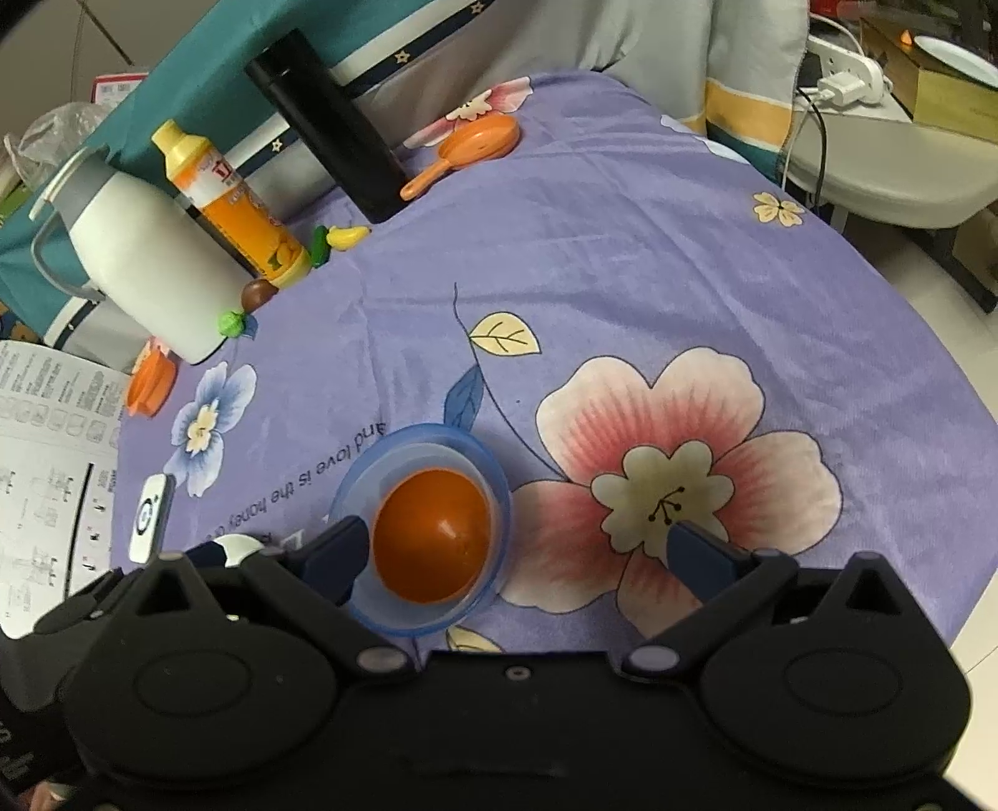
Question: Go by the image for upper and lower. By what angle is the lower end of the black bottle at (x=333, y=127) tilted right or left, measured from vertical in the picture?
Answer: right by 38°

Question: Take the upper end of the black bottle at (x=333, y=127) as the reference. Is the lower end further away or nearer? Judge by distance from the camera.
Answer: further away

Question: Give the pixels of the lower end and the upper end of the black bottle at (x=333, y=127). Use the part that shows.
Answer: (x=398, y=211) and (x=269, y=45)

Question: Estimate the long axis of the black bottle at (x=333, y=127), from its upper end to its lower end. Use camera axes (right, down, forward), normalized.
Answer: x=0.43, y=0.49, z=0.75

